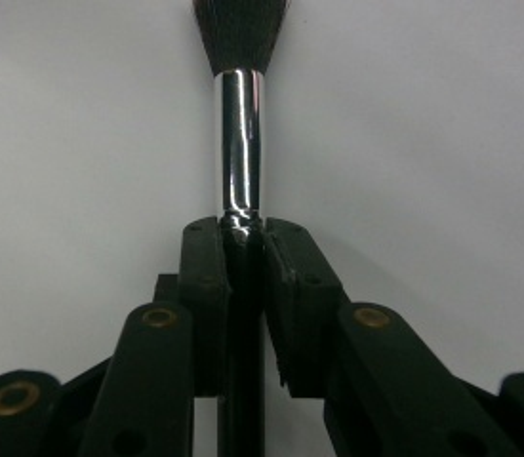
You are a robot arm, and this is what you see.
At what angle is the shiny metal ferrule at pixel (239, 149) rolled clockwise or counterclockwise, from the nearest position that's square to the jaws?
2 degrees counterclockwise
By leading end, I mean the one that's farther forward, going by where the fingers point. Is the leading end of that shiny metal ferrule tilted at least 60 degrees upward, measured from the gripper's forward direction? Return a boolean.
true
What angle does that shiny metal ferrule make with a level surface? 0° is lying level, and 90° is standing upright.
5 degrees
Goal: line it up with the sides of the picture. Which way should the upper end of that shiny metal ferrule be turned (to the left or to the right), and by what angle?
turn it 1 degree to the right
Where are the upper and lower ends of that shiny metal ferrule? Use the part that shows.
(237, 69) and (241, 225)
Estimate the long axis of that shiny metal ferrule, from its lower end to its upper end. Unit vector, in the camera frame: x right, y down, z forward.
[-0.02, -1.00, 0.01]
